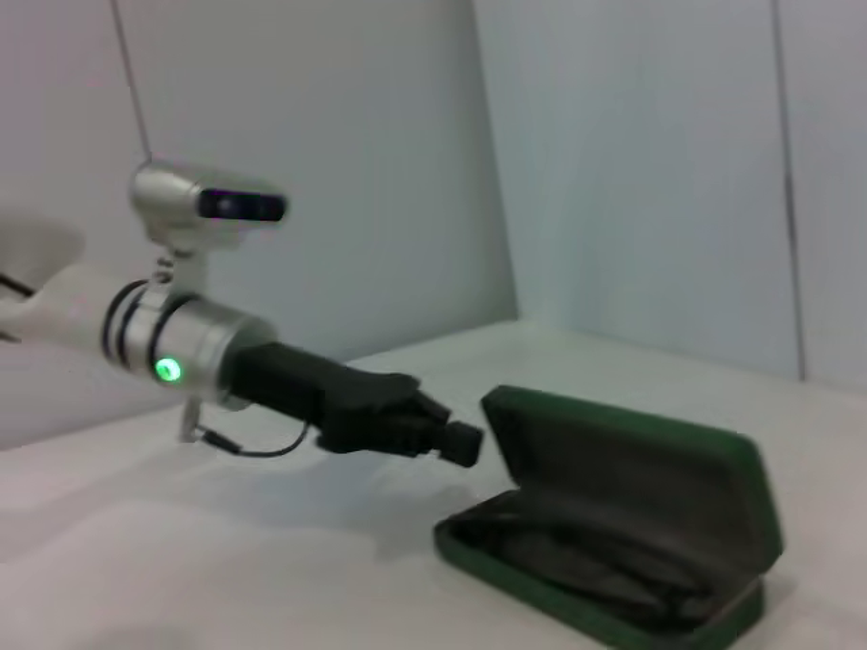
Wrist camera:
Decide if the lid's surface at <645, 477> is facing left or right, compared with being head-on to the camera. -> Left.
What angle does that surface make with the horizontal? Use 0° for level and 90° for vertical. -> 74 degrees.
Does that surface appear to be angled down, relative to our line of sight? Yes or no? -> Yes.
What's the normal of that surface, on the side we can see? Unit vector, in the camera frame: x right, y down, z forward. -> x=-0.71, y=0.49, z=-0.50
